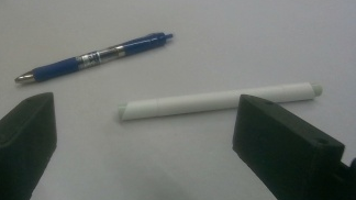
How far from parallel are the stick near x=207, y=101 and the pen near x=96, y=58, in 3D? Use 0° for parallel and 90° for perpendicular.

15 degrees

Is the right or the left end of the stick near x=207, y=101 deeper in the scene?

right

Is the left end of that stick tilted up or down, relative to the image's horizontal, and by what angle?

7 degrees down

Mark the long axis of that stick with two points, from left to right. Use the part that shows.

x=118, y=112 and x=322, y=87

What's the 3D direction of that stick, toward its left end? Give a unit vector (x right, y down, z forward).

x=-0.96, y=0.12, z=-0.27

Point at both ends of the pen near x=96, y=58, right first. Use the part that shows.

x=173, y=35 and x=15, y=82

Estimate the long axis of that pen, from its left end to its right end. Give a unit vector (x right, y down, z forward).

x=0.85, y=-0.32, z=0.41

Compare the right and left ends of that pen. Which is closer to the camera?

left

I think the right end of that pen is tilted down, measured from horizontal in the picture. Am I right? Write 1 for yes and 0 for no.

0

